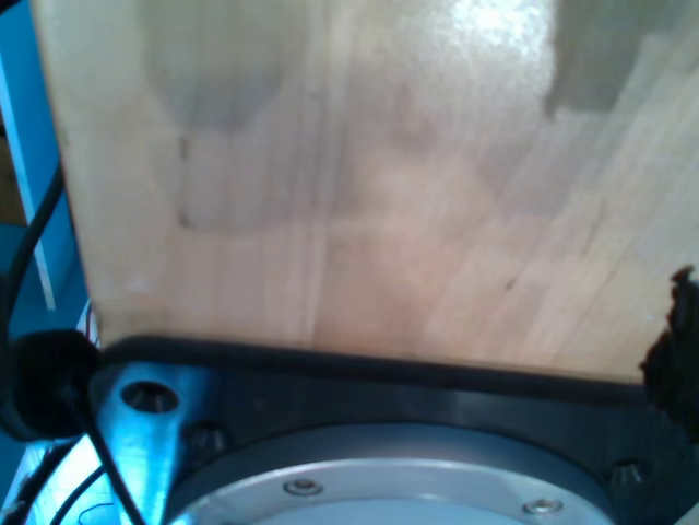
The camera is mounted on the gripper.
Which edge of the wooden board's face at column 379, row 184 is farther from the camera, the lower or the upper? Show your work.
Normal (right, down, forward): (-0.01, 0.67, -0.74)
Result: lower
